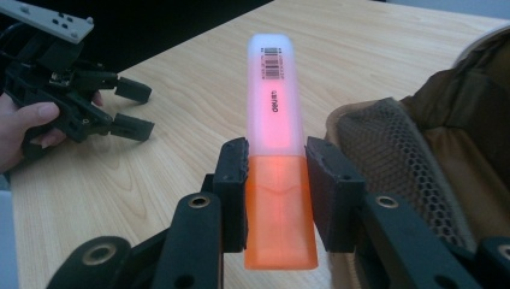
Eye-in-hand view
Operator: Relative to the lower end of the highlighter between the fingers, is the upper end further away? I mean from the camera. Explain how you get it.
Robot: Ends: upper (273, 33); lower (278, 269)
Axis, lower to upper (right, down, forward): x=0.02, y=-0.85, z=0.52
Result: yes
